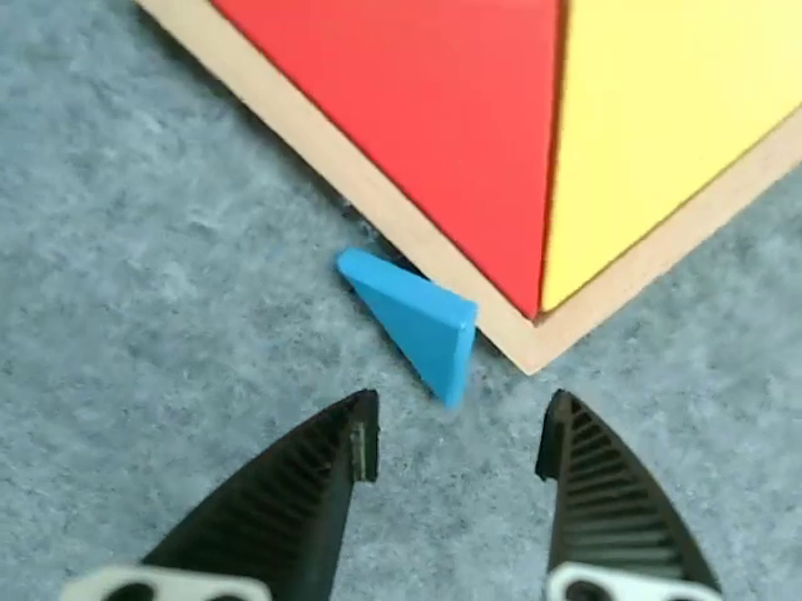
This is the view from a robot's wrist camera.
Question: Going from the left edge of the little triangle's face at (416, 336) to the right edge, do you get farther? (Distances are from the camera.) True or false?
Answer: False.

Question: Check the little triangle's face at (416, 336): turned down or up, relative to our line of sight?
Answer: Down.

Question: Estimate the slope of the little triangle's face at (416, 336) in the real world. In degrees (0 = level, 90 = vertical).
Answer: 35 degrees.

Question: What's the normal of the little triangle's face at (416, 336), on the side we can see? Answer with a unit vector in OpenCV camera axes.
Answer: (-0.51, 0.57, -0.64)

